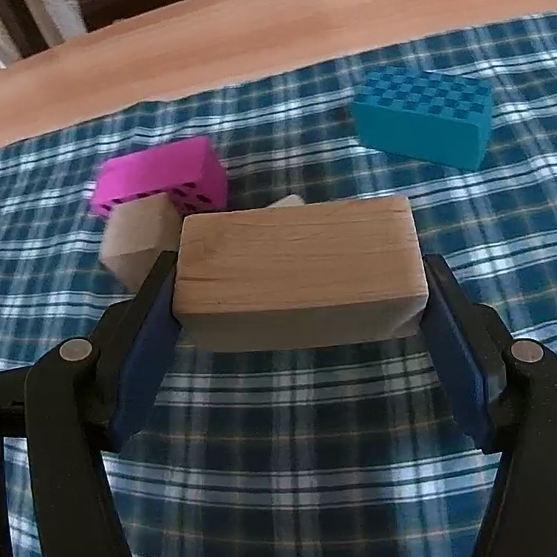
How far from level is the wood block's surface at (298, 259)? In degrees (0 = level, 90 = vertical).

11 degrees

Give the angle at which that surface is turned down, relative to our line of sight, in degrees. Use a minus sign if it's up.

-28

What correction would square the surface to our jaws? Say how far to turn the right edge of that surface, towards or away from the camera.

Turn it 5 degrees away from the camera

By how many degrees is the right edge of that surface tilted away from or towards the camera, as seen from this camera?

5 degrees towards

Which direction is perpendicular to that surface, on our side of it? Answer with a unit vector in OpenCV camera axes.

(-0.12, -0.43, -0.89)

